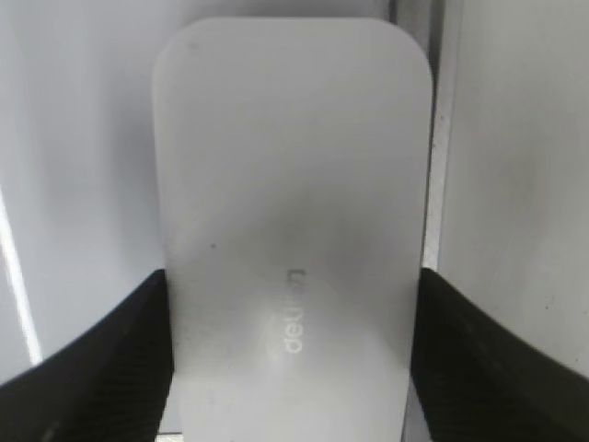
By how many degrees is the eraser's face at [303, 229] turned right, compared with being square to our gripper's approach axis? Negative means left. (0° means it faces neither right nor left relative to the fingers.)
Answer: 1
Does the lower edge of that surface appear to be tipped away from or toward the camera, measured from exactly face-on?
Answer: Away from the camera.
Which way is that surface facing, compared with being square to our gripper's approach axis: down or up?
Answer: Up.
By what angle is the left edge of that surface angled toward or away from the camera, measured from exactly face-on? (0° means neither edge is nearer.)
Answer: 3 deg toward the camera.
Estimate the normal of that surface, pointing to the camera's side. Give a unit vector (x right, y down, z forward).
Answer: [0.04, 0.25, -0.97]
